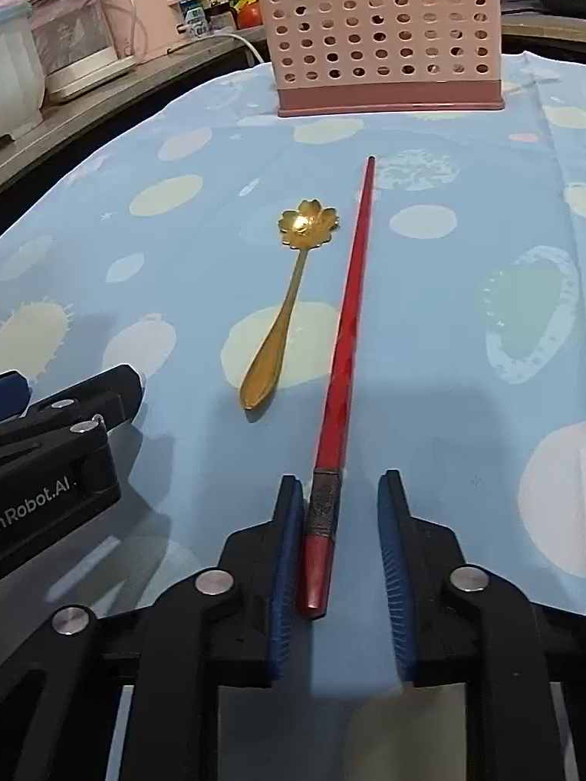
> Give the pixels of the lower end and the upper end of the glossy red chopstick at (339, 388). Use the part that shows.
(307, 619) and (372, 156)
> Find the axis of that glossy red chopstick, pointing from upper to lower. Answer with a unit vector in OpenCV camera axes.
(-0.17, 0.78, -0.61)
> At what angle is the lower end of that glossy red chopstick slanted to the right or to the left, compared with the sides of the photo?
8 deg to the left.
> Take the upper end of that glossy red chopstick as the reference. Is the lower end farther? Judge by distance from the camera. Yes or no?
No.
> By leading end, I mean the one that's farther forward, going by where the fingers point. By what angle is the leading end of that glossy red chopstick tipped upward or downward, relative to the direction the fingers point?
35 deg upward.
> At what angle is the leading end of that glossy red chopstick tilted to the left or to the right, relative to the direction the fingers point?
7 deg to the right.
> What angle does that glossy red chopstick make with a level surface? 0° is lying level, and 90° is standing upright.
1 deg.
